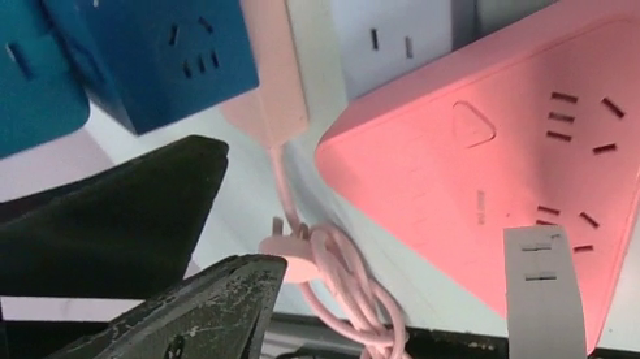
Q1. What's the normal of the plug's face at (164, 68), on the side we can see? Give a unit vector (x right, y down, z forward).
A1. x=0.63, y=0.47, z=-0.62

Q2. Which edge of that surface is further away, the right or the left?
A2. Right

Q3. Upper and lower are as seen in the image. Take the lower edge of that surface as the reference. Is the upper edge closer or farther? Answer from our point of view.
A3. Closer

